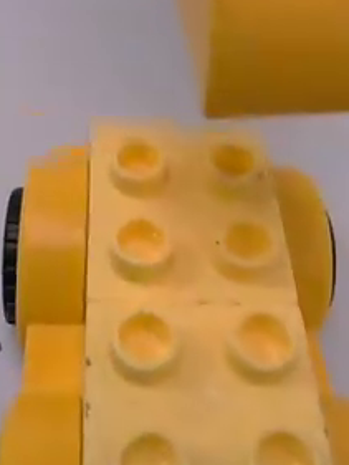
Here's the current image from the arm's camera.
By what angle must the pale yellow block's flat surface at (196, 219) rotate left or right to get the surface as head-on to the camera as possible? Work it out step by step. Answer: Normal (right, down, forward): x=0.06, y=-0.54, z=-0.84
Result: turn it left by 6 degrees
